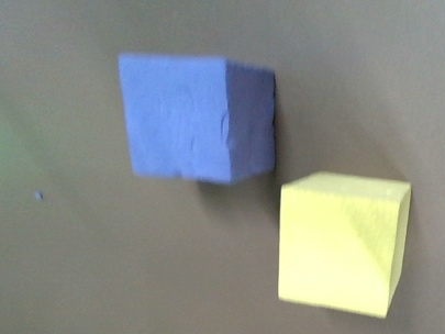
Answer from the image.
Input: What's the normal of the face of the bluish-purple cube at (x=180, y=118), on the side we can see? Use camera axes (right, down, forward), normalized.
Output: [-0.48, 0.12, -0.87]
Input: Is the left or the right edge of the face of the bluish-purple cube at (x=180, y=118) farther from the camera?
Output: the left edge
